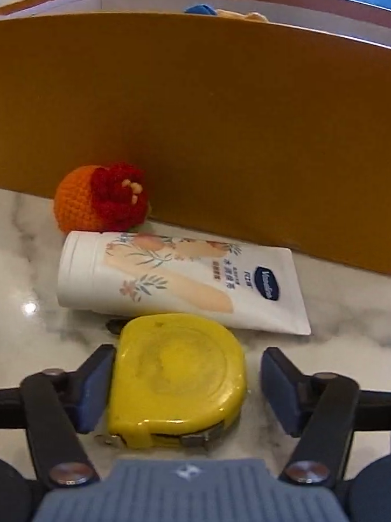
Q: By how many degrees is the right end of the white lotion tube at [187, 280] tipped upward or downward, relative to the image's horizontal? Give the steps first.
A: Ends: right [315, 298]; left [60, 261]
Result: down by 8 degrees
